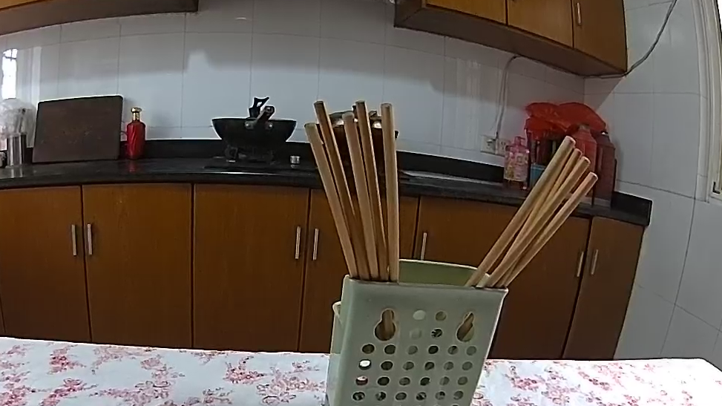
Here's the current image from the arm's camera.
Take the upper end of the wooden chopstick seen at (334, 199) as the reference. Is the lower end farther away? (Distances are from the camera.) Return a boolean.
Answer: true
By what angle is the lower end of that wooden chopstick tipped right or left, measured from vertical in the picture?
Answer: 16 degrees right
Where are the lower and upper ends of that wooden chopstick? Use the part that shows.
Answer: (355, 278) and (311, 122)
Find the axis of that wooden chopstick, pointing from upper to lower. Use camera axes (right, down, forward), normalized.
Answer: [0.20, 0.85, 0.49]
